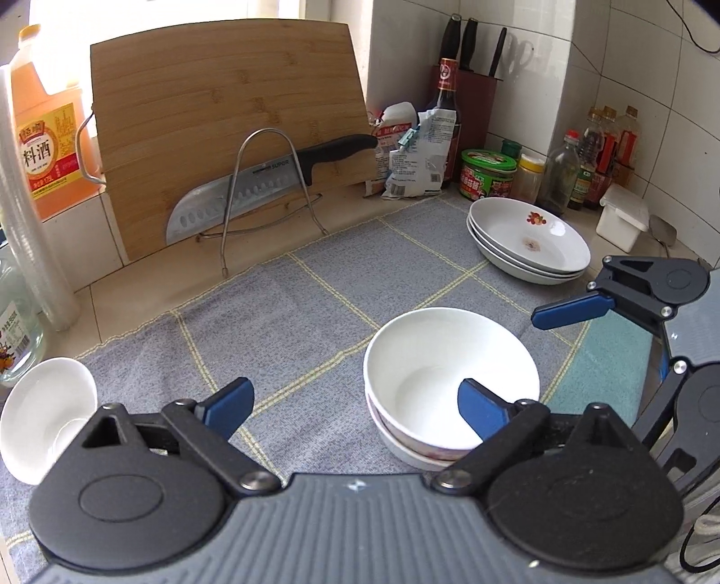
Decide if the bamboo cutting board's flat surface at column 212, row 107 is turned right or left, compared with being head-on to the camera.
Right.
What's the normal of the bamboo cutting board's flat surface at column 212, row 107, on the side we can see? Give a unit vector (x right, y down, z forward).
x=0.65, y=0.18, z=-0.74
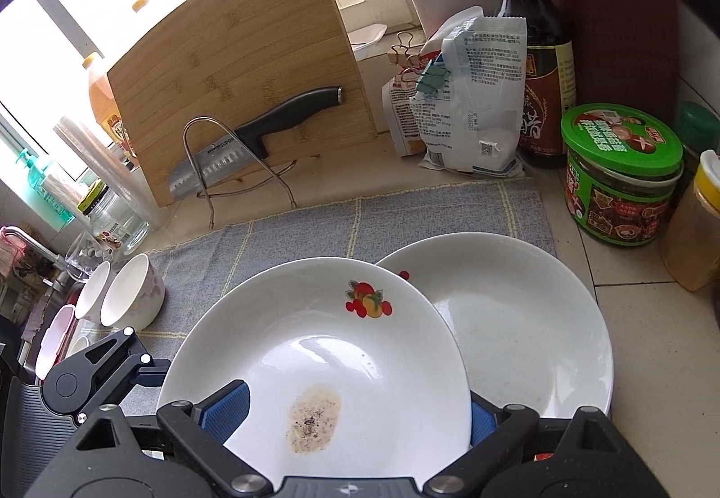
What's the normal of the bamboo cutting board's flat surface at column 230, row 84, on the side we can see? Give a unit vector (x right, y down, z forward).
x=-0.29, y=0.47, z=-0.83
